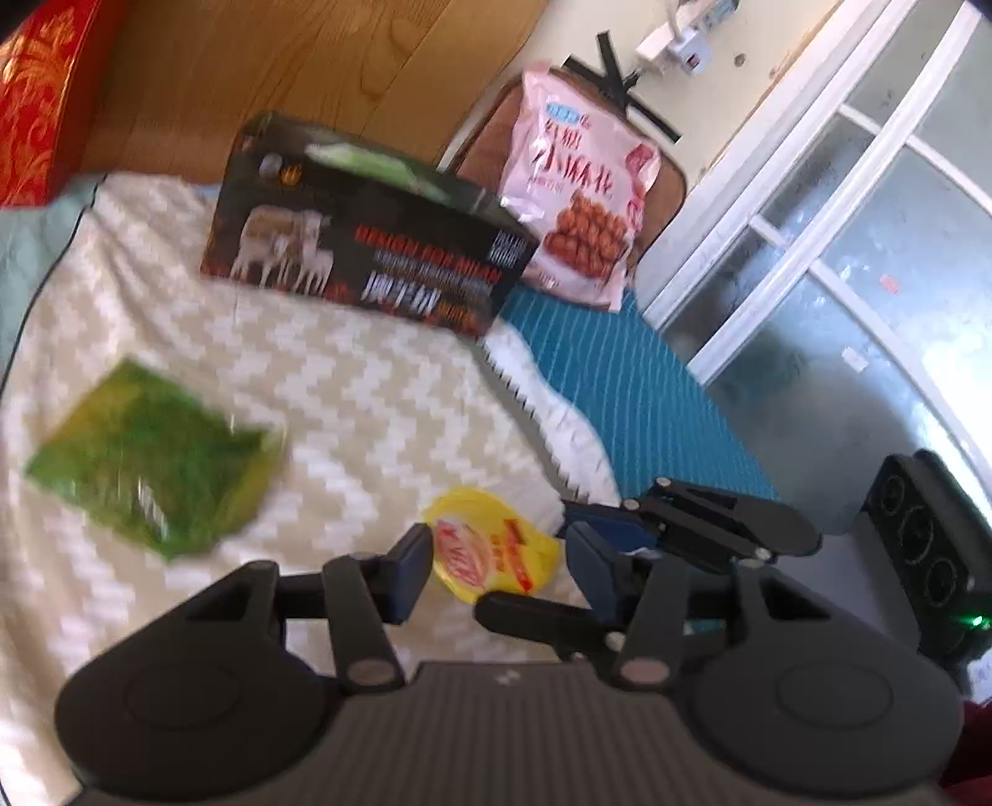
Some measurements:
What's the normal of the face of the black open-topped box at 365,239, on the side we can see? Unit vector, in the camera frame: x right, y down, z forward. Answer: x=0.34, y=0.66, z=-0.67
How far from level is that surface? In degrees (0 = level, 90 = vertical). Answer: 86 deg
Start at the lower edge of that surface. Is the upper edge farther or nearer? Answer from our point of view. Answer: nearer
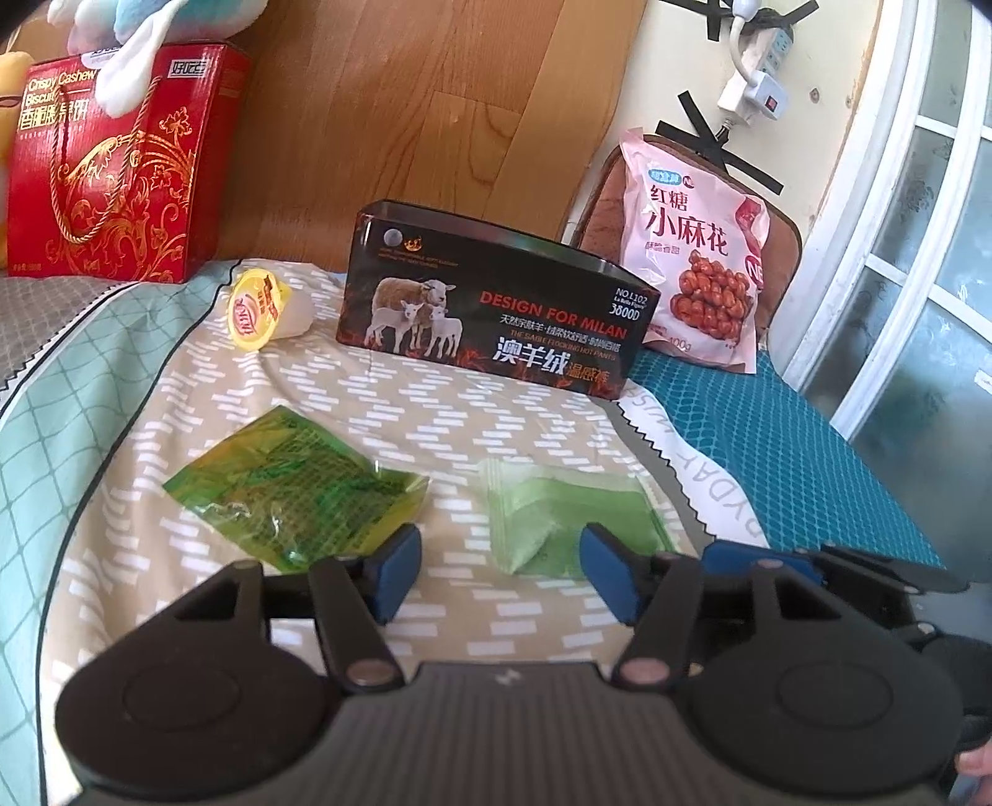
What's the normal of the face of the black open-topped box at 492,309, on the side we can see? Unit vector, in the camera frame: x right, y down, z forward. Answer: x=0.11, y=0.48, z=-0.87
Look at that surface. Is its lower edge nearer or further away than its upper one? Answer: further away
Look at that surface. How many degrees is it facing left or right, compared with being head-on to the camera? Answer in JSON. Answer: {"direction": "right", "degrees": 6}
